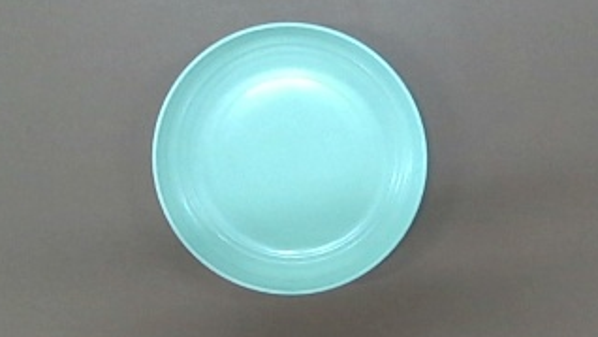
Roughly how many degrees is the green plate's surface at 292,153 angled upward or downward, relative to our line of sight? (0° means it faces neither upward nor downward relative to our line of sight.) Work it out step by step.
Normal (right, down, forward): [-0.05, 0.14, -0.99]
Result: Downward by 7°
